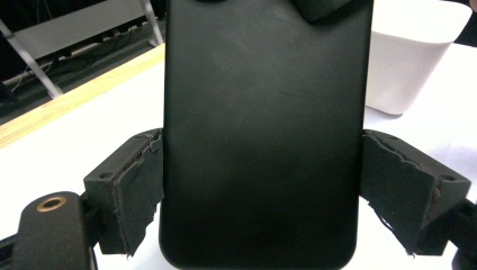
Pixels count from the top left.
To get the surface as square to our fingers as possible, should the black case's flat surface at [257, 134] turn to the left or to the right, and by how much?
Turn it right by 2 degrees.

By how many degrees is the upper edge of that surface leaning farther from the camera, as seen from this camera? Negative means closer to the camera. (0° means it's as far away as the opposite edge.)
-3

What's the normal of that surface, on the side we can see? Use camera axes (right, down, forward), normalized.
(-0.03, 0.06, -1.00)

